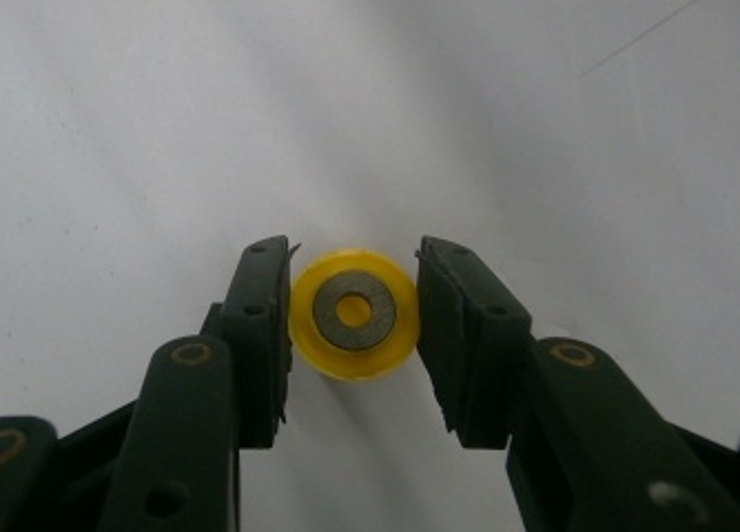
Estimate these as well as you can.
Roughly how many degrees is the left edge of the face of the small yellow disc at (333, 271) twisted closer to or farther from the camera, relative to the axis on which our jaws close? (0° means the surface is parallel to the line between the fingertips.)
Farther by 1 degree
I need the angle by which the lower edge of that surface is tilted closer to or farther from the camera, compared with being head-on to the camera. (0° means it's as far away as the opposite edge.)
Farther by 5 degrees
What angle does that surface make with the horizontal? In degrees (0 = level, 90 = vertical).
10 degrees
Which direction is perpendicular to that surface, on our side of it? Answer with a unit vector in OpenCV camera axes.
[0.09, 0.07, -0.99]
